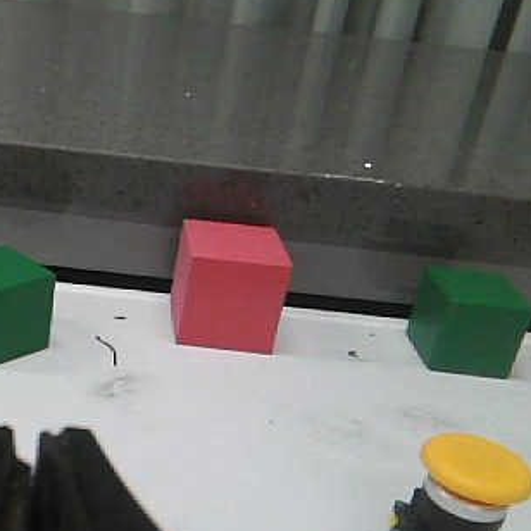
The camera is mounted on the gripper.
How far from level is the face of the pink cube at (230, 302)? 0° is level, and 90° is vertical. 89°.
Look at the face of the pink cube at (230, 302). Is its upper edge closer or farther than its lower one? Closer.
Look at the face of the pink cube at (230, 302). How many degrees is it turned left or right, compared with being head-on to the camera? Right by 7°.
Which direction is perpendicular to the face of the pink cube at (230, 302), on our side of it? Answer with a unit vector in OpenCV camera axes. x=0.15, y=0.42, z=-0.90
